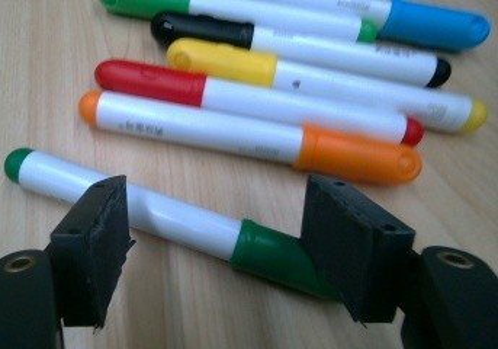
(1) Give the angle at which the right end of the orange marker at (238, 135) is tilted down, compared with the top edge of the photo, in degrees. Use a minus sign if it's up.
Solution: 11
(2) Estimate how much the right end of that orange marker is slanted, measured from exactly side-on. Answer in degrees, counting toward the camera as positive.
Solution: -4
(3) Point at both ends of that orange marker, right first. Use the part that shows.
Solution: (420, 171) and (79, 103)
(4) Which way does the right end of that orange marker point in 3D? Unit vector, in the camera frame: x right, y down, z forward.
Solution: x=0.97, y=0.20, z=0.11
